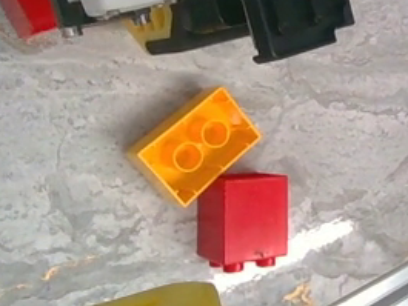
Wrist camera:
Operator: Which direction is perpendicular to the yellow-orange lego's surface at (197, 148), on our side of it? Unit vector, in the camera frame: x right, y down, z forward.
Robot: x=0.31, y=0.02, z=-0.95
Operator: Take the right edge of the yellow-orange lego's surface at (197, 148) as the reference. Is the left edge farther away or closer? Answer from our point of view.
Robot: closer
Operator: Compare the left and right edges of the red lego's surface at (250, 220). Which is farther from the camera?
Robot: right
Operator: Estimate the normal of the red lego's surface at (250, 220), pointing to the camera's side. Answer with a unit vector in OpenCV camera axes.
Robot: x=0.34, y=0.04, z=-0.94
